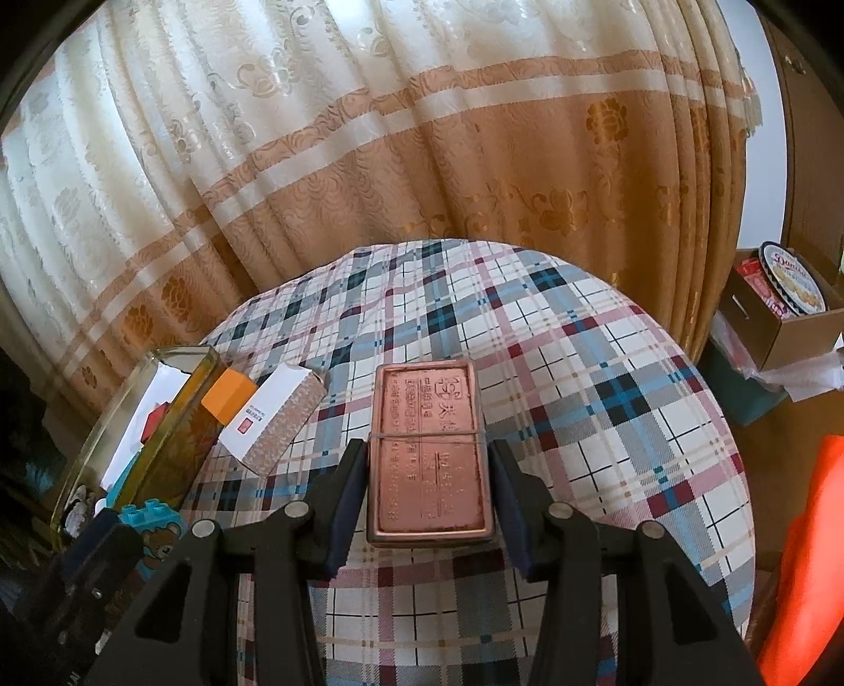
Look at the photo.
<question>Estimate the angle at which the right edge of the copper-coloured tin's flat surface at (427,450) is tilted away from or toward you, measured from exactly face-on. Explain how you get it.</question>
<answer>Normal (right, down, forward): x=-0.12, y=-0.68, z=-0.73
Result: toward by 7°</answer>
